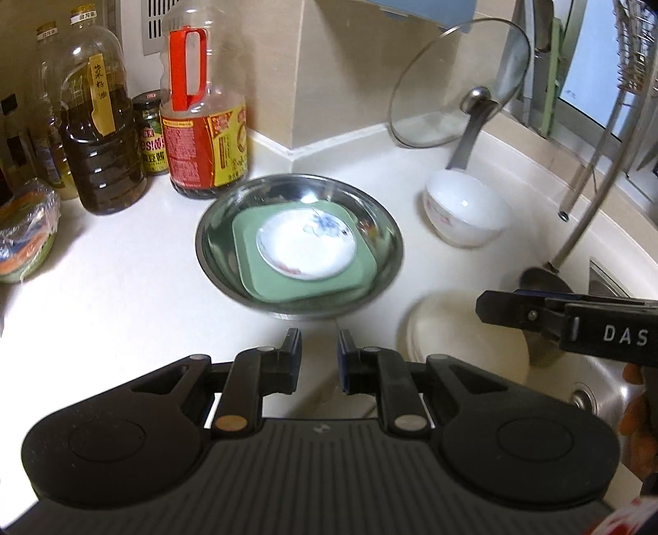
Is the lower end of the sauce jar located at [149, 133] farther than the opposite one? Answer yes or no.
yes
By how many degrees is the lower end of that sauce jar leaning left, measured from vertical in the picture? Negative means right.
-7
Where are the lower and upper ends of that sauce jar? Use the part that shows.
[156, 175] and [145, 91]
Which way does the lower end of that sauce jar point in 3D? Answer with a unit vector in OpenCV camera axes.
(-0.12, 0.72, 0.68)
